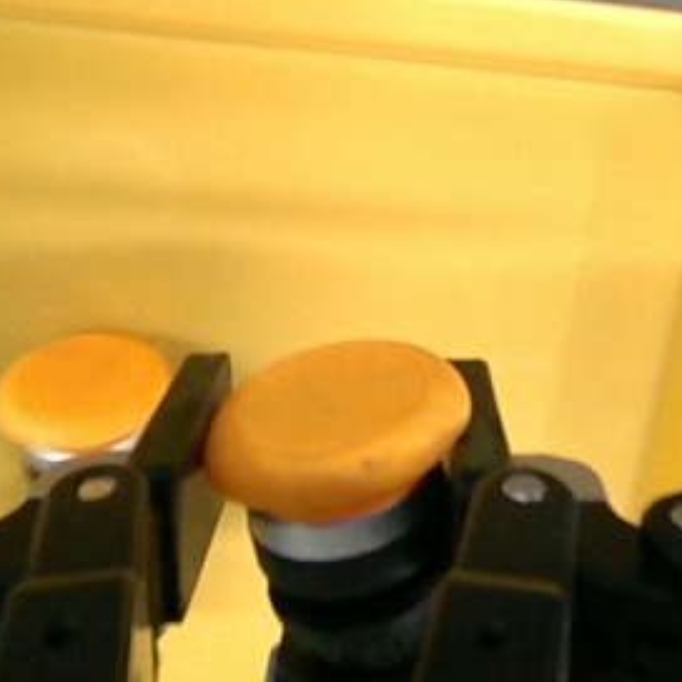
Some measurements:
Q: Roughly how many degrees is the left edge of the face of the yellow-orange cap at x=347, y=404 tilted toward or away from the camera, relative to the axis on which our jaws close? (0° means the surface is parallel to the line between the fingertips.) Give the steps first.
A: Normal (right, down, forward): x=-0.16, y=-0.84, z=-0.52
Line between the fingertips: x=1.00, y=-0.01, z=-0.03
Result: 8° away
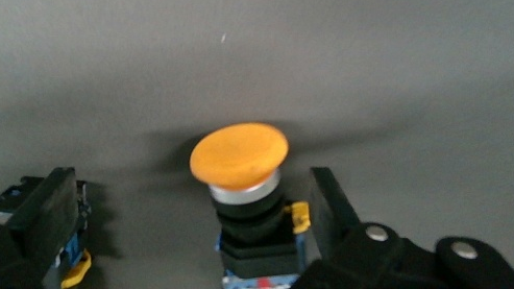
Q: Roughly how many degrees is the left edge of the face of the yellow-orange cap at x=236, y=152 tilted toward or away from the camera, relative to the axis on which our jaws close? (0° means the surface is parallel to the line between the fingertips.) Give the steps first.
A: Normal (right, down, forward): x=-0.11, y=-0.74, z=-0.66
Line between the fingertips: x=0.99, y=-0.03, z=0.11
Result: 9° away
